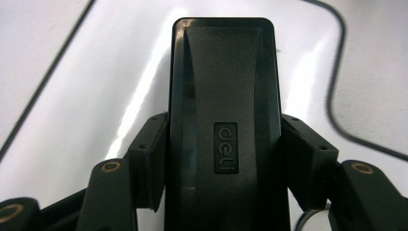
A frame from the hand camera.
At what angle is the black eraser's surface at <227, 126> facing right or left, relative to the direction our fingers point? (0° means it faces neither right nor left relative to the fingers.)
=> 0°
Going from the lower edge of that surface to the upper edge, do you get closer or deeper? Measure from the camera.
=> deeper
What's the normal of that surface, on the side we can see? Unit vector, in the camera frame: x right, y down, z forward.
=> x=0.01, y=-0.20, z=-0.98
